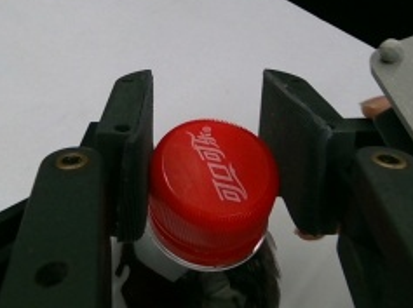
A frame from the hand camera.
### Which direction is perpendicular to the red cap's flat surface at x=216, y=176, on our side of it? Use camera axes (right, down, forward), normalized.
(0.11, -0.65, -0.75)

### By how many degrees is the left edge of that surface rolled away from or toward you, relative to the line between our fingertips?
toward me by 4 degrees

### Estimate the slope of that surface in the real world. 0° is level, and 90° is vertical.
8 degrees

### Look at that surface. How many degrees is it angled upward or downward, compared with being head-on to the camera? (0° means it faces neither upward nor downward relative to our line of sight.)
upward by 37 degrees

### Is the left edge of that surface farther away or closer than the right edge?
closer

